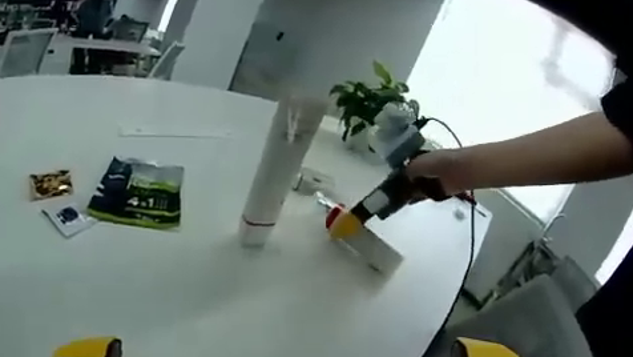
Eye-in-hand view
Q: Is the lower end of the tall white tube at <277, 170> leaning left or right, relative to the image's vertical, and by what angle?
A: left by 22°
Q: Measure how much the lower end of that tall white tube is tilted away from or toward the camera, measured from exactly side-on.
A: away from the camera by 21°
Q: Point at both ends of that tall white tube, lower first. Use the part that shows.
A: <247, 246> and <308, 95>
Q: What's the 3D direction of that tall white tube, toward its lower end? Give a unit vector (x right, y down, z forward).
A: (-0.40, 0.86, 0.30)
